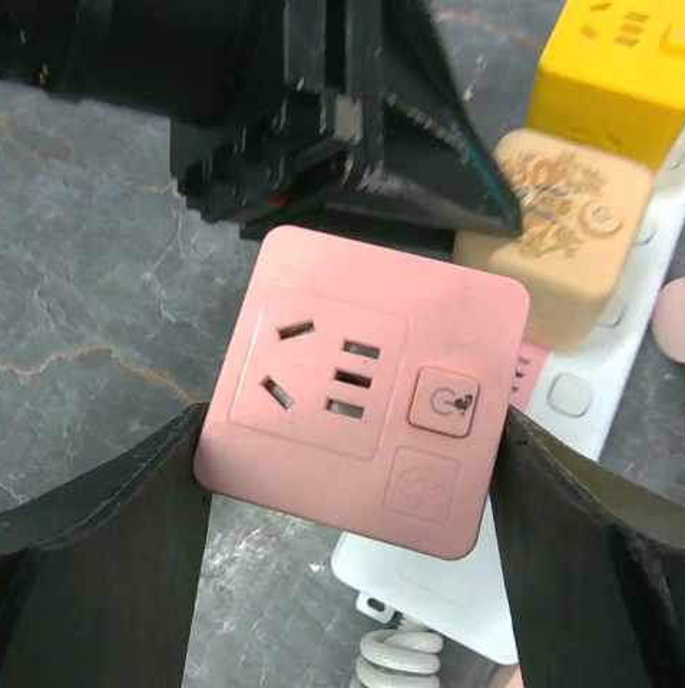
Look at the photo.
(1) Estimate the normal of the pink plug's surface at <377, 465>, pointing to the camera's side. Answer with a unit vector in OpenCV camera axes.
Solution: x=-0.07, y=-0.17, z=-0.98
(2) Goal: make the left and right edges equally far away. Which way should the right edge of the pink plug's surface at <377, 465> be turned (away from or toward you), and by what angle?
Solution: turn it away from me by 1°
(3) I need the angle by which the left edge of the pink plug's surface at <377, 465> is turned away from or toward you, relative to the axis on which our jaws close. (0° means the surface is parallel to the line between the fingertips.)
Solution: away by 3°
